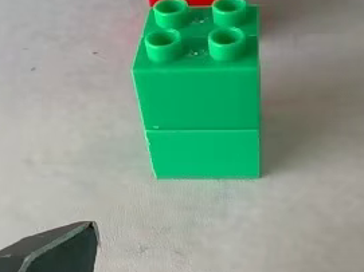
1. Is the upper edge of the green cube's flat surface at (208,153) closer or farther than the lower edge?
closer
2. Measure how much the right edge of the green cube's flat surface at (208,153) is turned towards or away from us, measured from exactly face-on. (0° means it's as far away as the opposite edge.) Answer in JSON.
{"direction": "towards", "degrees": 4}
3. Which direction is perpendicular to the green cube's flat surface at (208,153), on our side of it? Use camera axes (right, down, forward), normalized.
x=-0.09, y=0.66, z=-0.74
